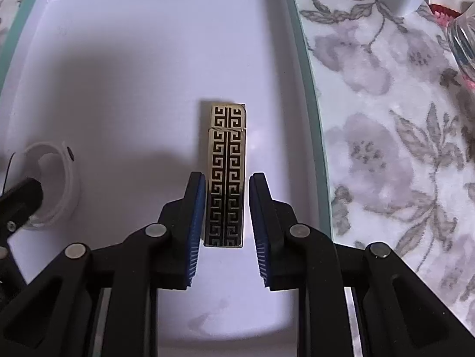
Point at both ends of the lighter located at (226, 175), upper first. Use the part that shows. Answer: (228, 103) and (223, 248)
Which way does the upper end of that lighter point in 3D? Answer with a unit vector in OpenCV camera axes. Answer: [0.02, -0.99, 0.12]
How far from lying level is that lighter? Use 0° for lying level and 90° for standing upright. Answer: 0 degrees.
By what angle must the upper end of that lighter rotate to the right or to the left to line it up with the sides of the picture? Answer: Turn it left by 2 degrees.
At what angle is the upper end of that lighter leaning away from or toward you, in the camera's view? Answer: Away by 8 degrees.
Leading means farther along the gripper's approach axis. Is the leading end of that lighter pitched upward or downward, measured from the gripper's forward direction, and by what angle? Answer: Up by 54 degrees.
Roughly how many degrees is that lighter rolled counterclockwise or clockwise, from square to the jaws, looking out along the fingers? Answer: CW by 2 degrees.
